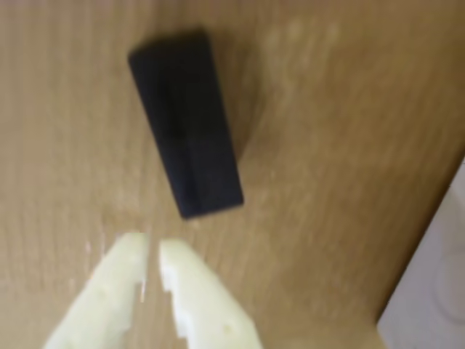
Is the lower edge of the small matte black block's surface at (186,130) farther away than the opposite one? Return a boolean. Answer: True
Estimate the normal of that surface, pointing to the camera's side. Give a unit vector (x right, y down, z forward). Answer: x=0.04, y=0.42, z=-0.90
